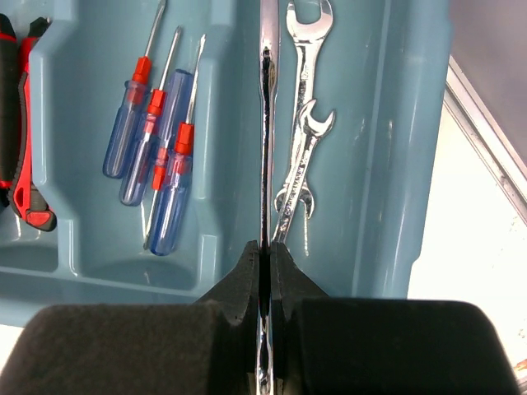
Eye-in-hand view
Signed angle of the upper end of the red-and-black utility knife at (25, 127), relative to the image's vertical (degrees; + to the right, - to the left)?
0
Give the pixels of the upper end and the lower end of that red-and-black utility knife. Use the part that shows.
(25, 12) and (24, 232)
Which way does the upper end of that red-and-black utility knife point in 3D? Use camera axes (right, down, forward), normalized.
(0.01, -1.00, 0.00)
